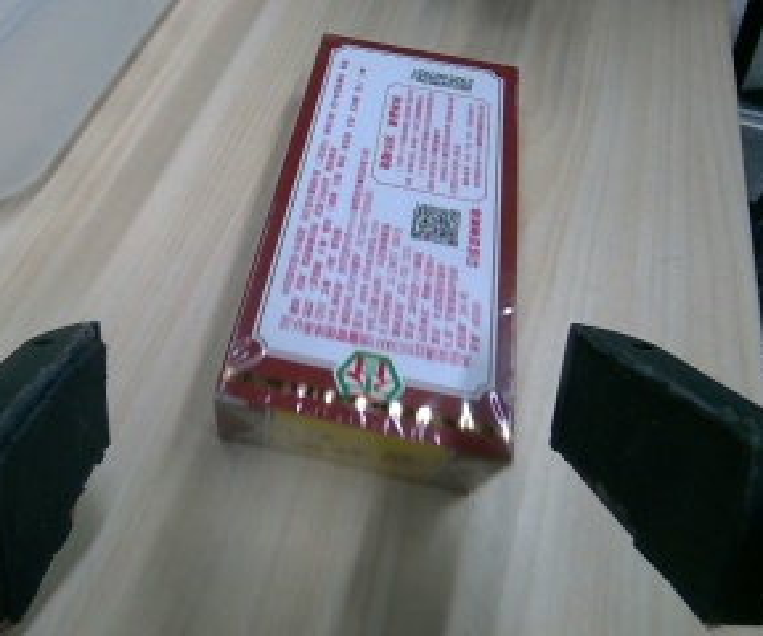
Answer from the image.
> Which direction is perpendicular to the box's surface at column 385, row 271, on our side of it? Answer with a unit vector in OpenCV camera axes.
[0.17, -0.49, -0.85]
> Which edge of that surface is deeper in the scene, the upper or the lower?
upper
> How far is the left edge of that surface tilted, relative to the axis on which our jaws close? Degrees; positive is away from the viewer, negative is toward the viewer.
-1
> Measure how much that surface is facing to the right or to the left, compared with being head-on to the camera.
right by 12°
